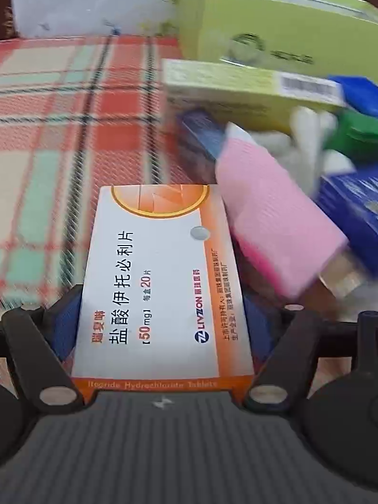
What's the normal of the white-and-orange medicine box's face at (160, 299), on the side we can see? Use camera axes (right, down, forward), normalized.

(0.05, -0.62, -0.78)

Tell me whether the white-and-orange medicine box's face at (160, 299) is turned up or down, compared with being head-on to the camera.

up

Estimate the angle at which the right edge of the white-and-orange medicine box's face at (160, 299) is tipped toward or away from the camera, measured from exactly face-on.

0°

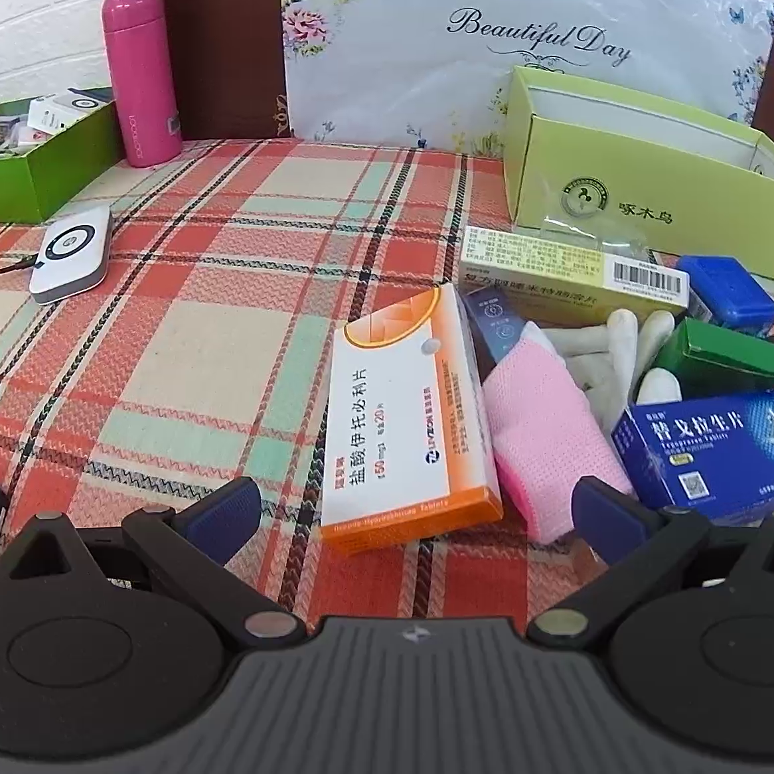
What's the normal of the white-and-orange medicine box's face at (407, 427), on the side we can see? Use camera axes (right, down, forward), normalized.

(-0.45, -0.56, -0.70)

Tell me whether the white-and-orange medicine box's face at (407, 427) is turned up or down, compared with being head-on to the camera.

up

